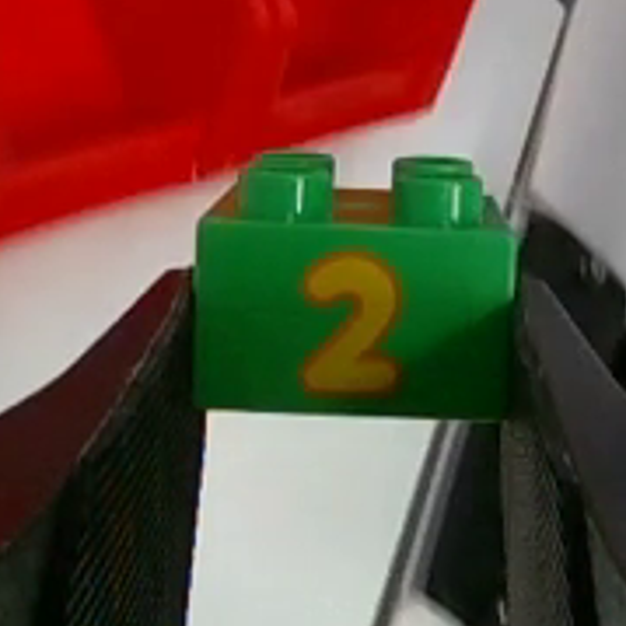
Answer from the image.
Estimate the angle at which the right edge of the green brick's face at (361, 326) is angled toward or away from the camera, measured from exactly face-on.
2° away.
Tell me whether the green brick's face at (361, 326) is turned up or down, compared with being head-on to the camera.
Down.
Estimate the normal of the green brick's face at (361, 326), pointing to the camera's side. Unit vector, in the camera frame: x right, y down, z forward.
x=0.00, y=0.16, z=-0.99
